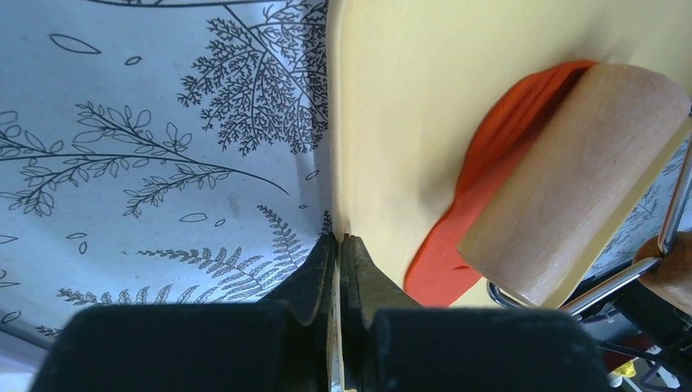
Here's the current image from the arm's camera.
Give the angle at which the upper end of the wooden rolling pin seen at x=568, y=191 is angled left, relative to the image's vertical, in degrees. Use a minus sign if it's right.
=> -36
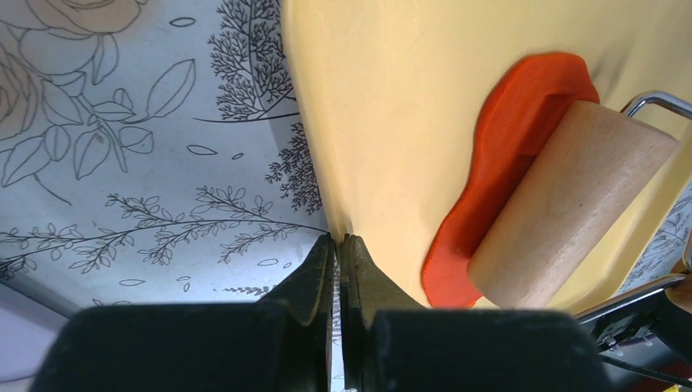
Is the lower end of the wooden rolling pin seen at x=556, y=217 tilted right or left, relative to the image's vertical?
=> left
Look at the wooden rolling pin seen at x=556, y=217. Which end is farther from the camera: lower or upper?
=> the lower end
